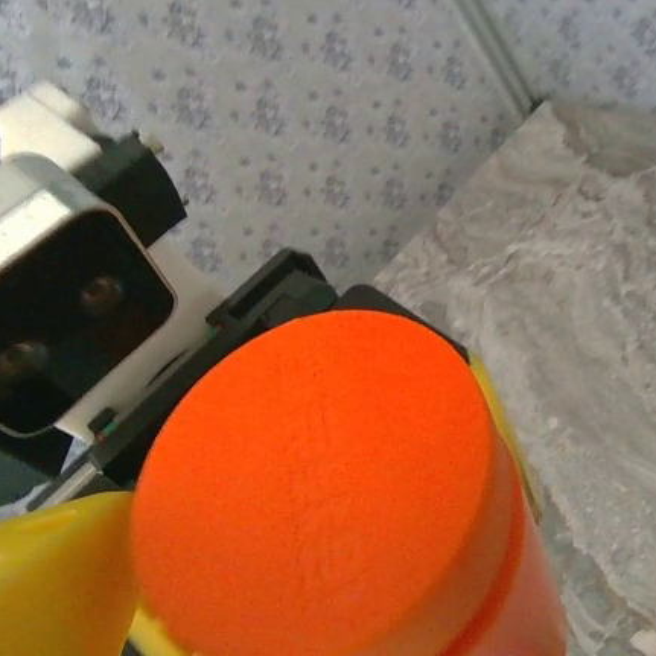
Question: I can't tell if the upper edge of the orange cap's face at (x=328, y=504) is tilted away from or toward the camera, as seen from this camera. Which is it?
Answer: away

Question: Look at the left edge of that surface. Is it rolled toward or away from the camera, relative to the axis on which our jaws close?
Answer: away

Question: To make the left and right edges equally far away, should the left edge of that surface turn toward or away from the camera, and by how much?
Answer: turn it toward the camera by 22°

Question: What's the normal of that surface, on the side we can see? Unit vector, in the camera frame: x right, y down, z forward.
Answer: [-0.35, -0.59, -0.73]

